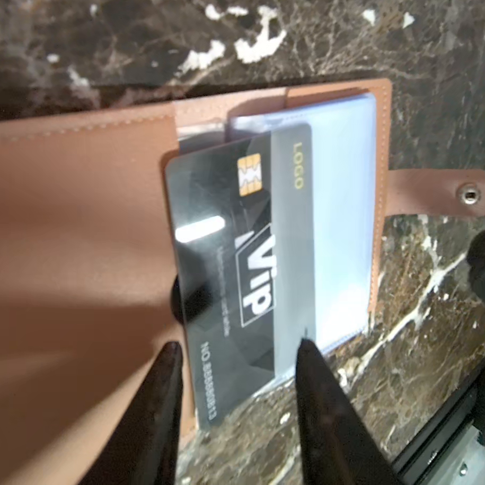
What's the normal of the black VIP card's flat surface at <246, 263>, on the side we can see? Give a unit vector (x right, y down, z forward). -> [0.58, 0.34, -0.74]
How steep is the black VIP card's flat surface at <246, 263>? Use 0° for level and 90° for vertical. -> 1°
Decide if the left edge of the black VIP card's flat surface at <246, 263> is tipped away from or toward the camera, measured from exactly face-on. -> toward
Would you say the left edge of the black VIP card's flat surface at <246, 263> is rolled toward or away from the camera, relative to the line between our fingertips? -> toward
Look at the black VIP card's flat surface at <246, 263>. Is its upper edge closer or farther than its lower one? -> closer
